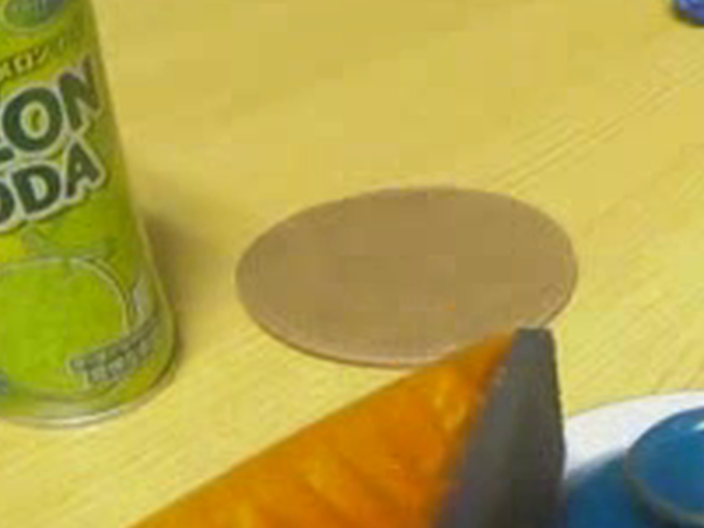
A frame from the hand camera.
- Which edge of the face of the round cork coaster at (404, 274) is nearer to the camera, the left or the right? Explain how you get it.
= Normal (right, down, forward): x=-0.12, y=-0.83, z=-0.54
Result: right
